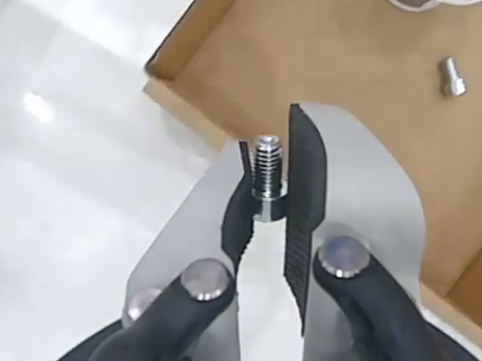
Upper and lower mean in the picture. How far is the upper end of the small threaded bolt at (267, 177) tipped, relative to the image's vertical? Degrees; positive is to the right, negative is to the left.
-2
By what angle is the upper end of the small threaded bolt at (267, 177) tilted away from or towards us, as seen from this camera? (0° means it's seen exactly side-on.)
Away by 4°
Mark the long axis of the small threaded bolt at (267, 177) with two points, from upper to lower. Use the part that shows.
(266, 135) and (269, 221)
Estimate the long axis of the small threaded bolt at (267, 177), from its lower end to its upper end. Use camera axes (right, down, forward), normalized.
[-0.04, -1.00, 0.07]
